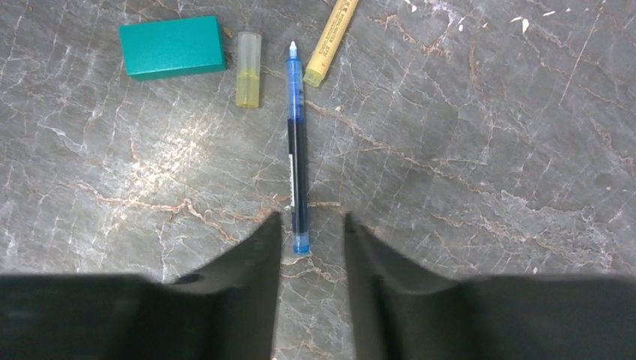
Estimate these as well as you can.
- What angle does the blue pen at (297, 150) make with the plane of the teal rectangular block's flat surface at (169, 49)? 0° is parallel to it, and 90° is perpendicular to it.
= 0 degrees
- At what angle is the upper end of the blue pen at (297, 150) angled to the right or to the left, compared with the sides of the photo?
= 2 degrees to the left
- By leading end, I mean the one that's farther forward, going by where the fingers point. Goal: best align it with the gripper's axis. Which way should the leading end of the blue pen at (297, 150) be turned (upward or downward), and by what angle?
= Turn it 44 degrees downward
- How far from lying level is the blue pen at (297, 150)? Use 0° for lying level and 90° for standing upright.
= 0 degrees
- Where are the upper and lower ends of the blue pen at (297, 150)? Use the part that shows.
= (294, 41) and (301, 253)
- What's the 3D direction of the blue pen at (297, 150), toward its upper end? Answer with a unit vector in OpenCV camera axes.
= (-0.03, -1.00, -0.09)
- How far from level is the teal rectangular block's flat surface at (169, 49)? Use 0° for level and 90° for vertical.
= 1 degree
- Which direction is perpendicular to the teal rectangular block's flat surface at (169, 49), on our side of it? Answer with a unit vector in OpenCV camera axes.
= (0.12, 0.08, -0.99)
